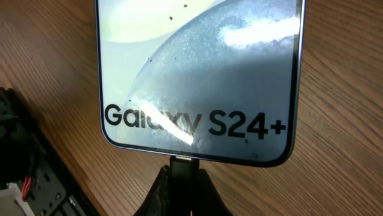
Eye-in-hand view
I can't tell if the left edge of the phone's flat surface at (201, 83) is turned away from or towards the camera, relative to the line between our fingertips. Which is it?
Away

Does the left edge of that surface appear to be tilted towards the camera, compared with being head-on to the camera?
No

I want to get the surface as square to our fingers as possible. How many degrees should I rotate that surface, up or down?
Turn it 16° down

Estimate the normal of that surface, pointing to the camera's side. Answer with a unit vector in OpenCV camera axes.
[-0.23, 0.14, -0.96]

